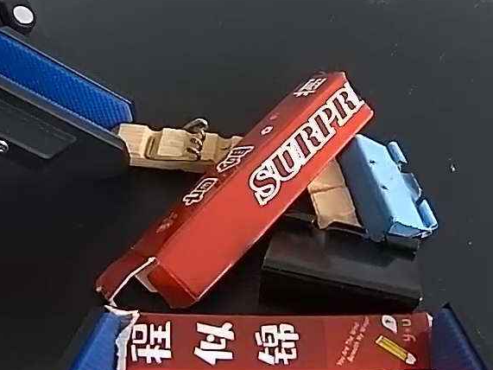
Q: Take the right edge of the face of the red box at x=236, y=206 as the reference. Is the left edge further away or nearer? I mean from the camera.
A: nearer
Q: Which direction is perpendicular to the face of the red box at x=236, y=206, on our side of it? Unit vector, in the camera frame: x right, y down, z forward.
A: [0.36, -0.19, -0.91]
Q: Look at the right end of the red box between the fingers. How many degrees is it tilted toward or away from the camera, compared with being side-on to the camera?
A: away from the camera by 23 degrees
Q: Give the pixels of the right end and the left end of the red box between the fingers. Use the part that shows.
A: x=354, y=85 and x=120, y=314
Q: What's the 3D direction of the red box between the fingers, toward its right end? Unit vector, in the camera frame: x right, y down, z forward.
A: [0.67, -0.64, 0.38]
